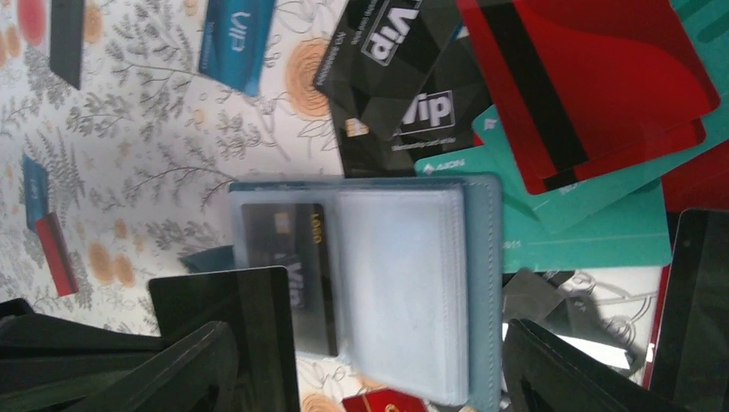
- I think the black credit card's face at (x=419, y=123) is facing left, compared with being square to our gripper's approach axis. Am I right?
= yes
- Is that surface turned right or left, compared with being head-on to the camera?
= left
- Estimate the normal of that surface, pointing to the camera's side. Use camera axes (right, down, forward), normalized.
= x=-0.51, y=0.16, z=-0.85
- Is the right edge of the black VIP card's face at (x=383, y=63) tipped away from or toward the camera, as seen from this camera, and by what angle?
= toward the camera by 28°
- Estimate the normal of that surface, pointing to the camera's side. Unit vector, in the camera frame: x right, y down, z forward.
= x=-0.50, y=0.15, z=-0.85
